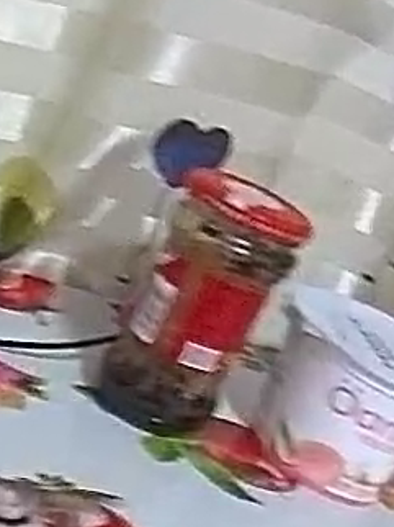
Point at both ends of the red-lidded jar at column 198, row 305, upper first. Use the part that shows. column 259, row 185 and column 139, row 427
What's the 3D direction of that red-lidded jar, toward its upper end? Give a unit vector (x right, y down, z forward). x=0.41, y=-0.86, z=-0.30
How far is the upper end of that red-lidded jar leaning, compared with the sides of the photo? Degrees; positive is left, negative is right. -26
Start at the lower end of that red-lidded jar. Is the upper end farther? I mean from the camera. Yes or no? no
